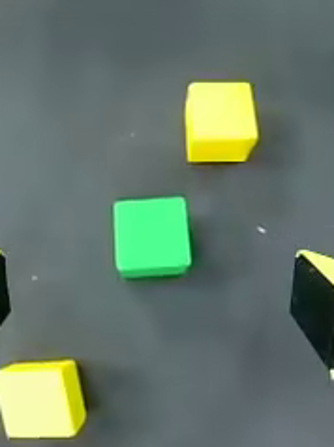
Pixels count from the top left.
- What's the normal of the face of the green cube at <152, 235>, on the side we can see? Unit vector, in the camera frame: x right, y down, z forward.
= [0.04, -0.25, -0.97]
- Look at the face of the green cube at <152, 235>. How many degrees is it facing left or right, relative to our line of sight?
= 0 degrees
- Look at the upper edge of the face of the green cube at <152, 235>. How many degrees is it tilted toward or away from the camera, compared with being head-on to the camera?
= away by 13 degrees
